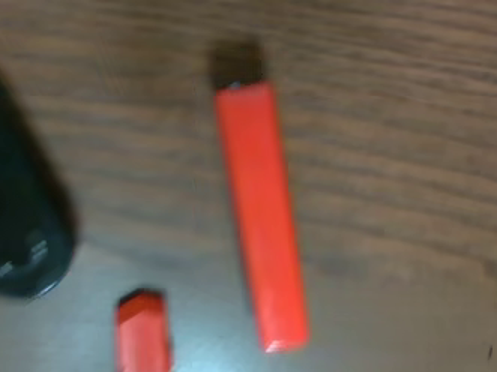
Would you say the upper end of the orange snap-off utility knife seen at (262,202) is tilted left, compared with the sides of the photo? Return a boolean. True
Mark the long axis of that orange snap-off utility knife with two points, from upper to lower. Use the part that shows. (236,44) and (285,351)
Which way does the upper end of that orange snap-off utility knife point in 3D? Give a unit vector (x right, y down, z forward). (-0.17, -0.99, 0.02)
